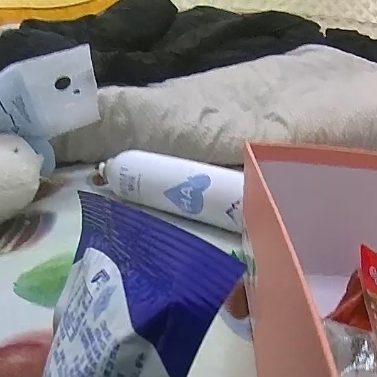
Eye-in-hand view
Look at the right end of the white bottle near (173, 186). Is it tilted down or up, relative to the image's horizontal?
down
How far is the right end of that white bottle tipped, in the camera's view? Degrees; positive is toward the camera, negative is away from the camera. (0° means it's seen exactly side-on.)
34
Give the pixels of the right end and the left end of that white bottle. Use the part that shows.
(247, 210) and (98, 165)
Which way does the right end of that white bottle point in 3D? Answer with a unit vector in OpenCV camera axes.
(0.82, 0.25, -0.52)
